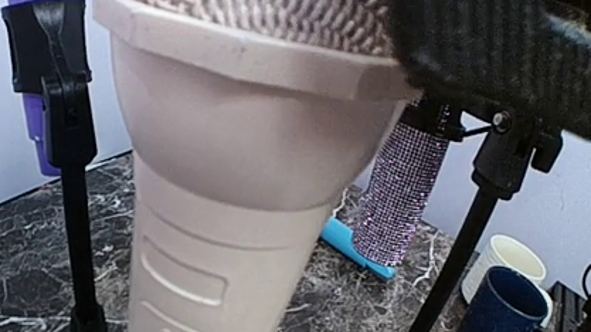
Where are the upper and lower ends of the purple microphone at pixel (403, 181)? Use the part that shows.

(432, 100) and (370, 260)

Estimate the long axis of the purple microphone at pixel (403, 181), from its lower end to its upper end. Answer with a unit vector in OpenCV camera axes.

(0.26, -0.89, -0.39)

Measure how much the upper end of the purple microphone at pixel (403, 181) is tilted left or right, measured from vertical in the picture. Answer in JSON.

{"direction": "right", "degrees": 21}

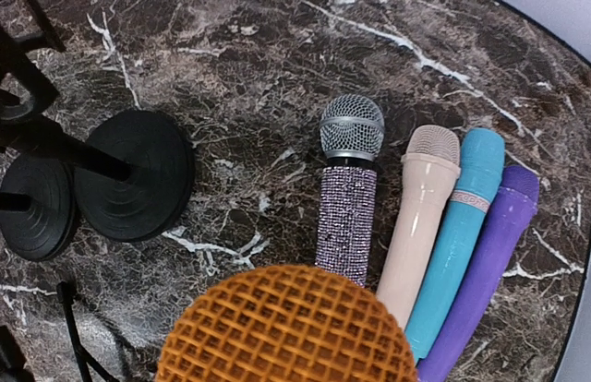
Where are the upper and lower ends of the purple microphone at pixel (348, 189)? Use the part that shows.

(353, 95) and (340, 283)

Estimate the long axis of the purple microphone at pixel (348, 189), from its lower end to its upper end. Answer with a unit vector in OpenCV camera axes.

(0.07, -1.00, 0.03)

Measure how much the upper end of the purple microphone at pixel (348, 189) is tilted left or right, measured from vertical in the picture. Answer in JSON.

{"direction": "right", "degrees": 4}

